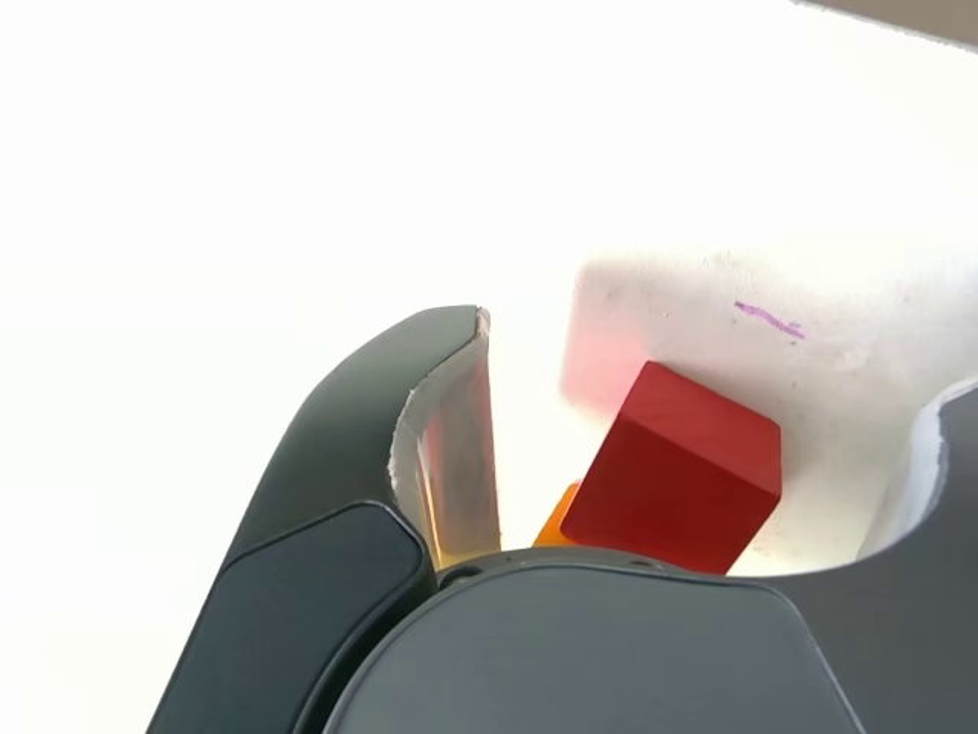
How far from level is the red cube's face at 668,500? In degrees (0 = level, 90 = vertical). 3 deg
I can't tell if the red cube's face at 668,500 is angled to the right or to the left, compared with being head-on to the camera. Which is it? Left
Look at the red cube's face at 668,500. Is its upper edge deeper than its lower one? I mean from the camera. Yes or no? No
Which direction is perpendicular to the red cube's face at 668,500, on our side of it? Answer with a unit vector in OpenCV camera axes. x=-0.39, y=0.29, z=-0.87
